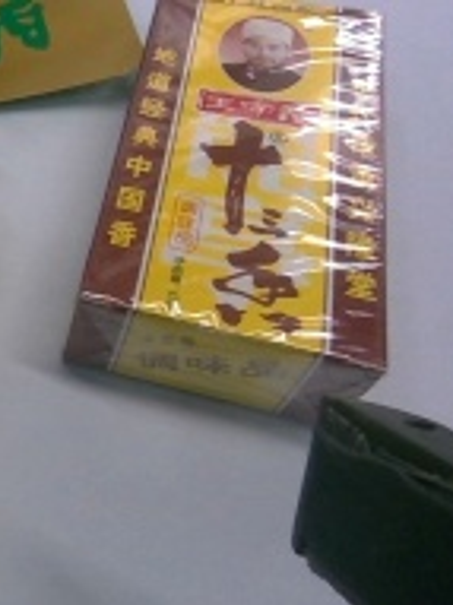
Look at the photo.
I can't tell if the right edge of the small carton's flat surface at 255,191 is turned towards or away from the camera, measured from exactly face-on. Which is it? away from the camera
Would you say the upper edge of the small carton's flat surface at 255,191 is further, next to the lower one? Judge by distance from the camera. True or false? true
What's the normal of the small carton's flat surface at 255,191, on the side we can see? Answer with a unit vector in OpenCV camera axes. x=0.31, y=-0.60, z=-0.74
